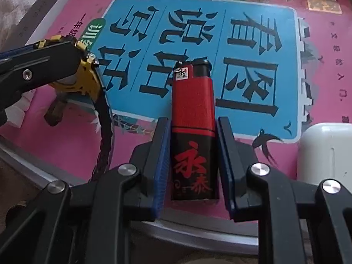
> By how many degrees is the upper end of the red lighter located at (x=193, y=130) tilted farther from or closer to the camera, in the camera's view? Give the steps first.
Ends: upper (x=192, y=58); lower (x=194, y=201)
Axis, lower to upper (right, down, forward): [0.03, -0.94, 0.35]
Result: farther by 23°
